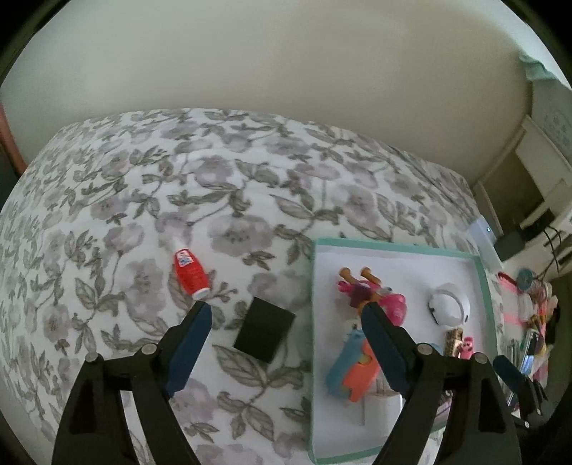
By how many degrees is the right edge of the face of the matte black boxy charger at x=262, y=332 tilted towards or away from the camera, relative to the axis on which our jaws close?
4° away

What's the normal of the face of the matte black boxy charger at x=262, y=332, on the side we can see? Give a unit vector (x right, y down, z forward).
(0.09, -0.45, -0.89)

